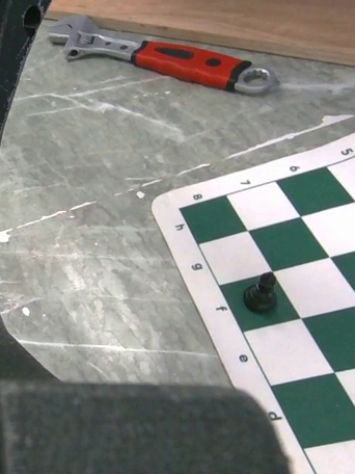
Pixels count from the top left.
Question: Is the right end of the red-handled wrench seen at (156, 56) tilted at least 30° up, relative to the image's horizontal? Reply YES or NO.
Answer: NO

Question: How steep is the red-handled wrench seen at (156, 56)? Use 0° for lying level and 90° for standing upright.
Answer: 0°

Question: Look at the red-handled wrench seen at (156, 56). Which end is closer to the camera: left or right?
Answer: Right

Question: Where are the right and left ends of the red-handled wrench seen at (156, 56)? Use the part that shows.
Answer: (274, 87) and (50, 29)

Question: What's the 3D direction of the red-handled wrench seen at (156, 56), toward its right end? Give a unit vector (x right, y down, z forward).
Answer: [0.84, 0.47, -0.28]

